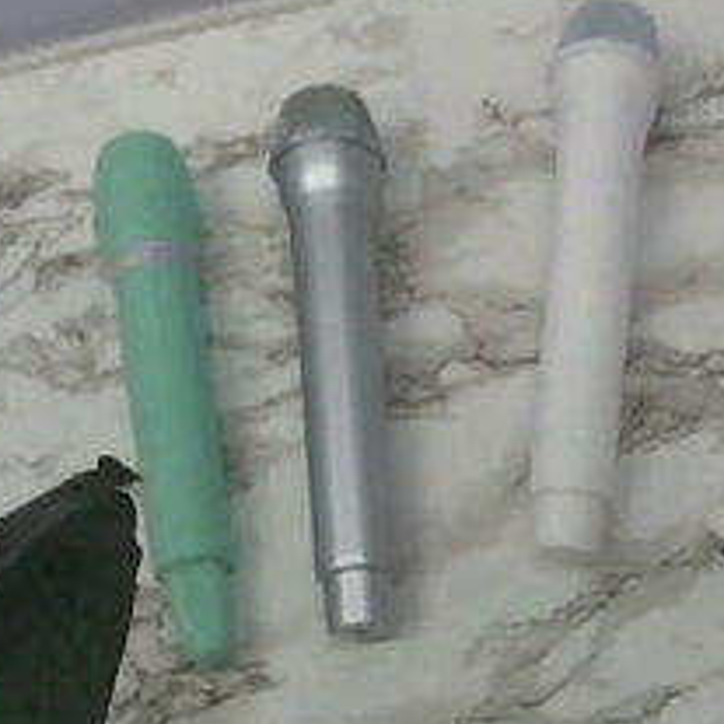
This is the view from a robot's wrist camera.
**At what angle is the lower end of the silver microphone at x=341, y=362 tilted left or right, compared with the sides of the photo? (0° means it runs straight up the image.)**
right by 4 degrees

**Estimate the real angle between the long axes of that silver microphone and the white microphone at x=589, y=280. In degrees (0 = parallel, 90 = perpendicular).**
13 degrees

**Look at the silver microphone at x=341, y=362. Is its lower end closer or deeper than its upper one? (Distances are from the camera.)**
closer

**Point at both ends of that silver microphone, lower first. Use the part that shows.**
x=362, y=639 and x=322, y=85

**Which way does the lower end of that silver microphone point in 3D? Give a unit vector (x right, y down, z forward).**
x=0.07, y=0.91, z=-0.42

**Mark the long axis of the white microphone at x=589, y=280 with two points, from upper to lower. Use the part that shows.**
x=611, y=0 and x=569, y=557

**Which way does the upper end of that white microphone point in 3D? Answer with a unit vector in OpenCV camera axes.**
x=0.13, y=-0.94, z=0.32

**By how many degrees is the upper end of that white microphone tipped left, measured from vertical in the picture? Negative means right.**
-4

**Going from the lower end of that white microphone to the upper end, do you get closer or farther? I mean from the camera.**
farther

